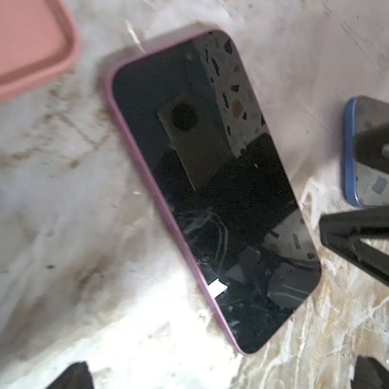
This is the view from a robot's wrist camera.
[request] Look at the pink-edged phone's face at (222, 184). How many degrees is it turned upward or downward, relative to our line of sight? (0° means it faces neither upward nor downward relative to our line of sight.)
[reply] 3° up
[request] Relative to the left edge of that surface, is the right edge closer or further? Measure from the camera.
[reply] Further
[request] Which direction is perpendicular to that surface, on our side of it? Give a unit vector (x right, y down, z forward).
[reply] x=0.47, y=-0.03, z=-0.88
